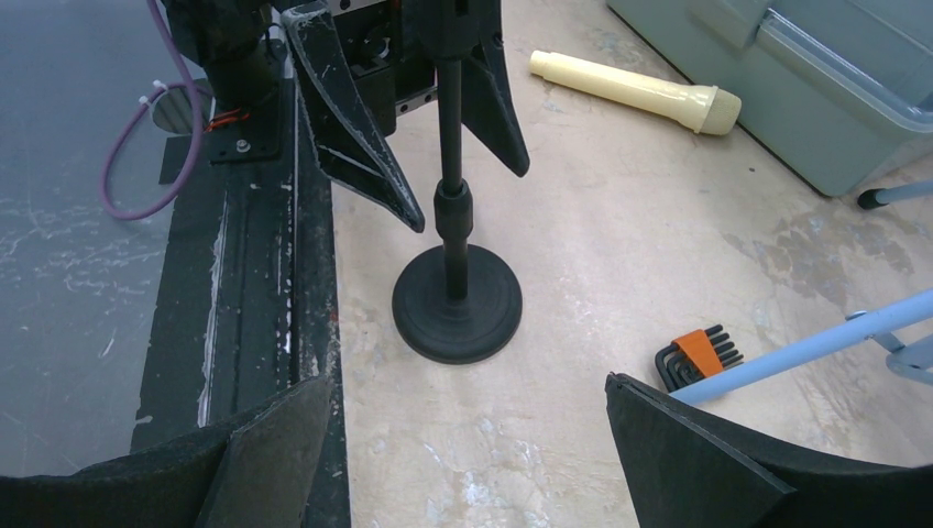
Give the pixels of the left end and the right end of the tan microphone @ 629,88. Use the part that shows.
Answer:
530,61 and 736,118
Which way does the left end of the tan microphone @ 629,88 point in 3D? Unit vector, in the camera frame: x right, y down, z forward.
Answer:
[-0.87, -0.38, 0.32]
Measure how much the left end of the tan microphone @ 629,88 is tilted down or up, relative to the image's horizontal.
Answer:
16 deg up
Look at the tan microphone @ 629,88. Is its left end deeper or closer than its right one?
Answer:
deeper
